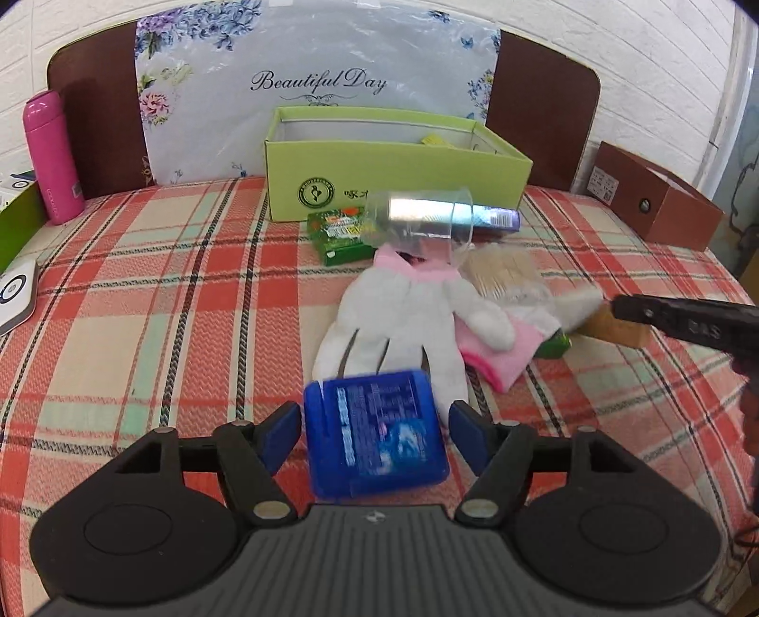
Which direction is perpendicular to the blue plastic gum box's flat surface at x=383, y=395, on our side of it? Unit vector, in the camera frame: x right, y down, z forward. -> x=0.05, y=-0.65, z=-0.76
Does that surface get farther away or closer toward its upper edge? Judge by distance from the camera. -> Farther away
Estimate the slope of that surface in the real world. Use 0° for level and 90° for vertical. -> 7 degrees
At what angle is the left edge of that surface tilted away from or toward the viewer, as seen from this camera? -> Toward the viewer by 4 degrees
